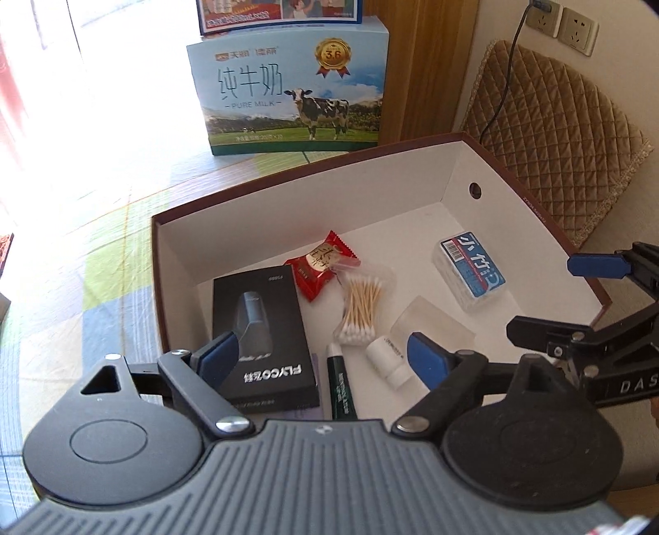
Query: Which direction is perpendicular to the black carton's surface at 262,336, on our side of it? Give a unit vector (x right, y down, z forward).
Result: [-0.01, -0.67, -0.74]
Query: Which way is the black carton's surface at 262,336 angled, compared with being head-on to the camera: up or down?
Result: Up
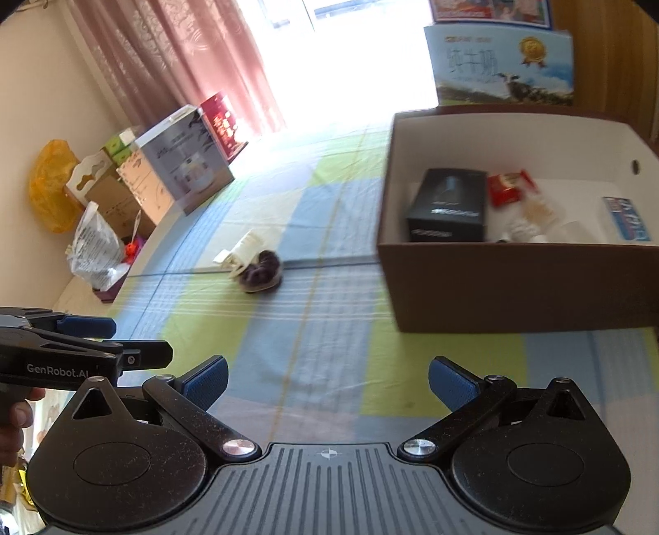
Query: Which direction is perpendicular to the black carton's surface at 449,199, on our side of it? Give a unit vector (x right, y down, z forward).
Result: [-0.23, -0.75, -0.62]
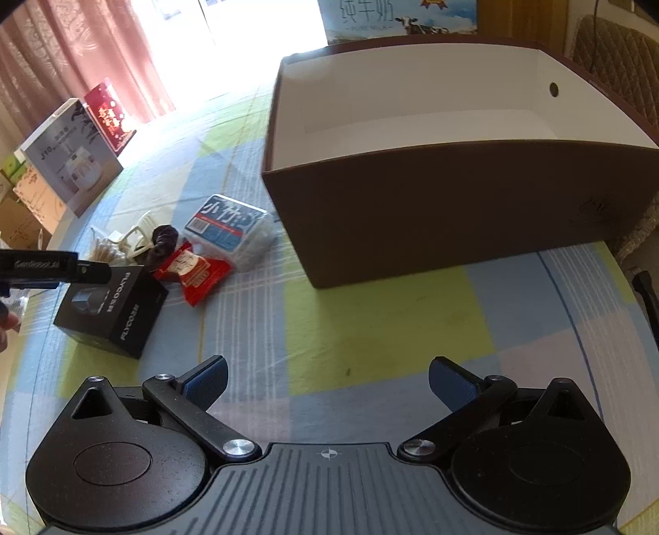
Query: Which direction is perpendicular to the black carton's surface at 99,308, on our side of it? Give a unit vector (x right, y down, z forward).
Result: [-0.18, -0.57, -0.80]
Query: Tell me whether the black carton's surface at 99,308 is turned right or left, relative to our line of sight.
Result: Left
